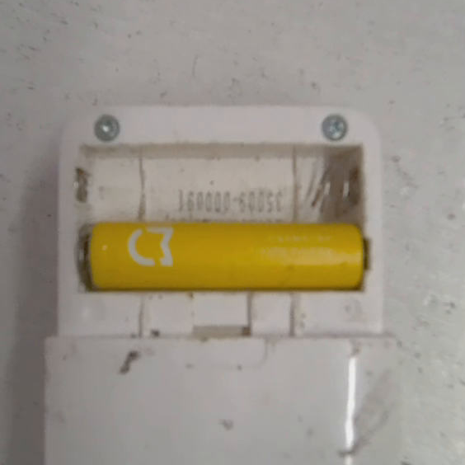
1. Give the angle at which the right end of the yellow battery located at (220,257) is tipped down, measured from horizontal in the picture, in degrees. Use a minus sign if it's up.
1
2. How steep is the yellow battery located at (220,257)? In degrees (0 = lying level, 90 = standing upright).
2°
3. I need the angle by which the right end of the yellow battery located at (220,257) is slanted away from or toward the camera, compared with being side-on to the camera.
0°
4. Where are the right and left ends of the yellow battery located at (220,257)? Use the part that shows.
(365,260) and (80,255)
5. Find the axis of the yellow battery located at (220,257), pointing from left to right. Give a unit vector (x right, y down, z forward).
(1.00, 0.01, 0.02)
